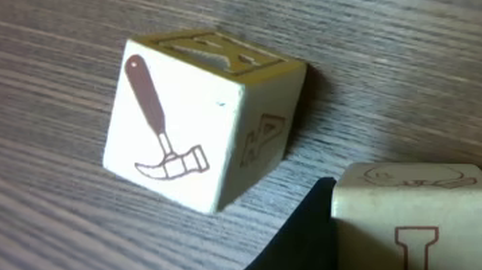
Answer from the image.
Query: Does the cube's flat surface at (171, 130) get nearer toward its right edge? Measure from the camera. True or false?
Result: True
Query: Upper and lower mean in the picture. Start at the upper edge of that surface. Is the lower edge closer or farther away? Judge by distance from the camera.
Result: Farther away
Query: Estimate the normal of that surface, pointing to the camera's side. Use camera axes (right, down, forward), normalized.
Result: [-0.53, 0.28, -0.80]
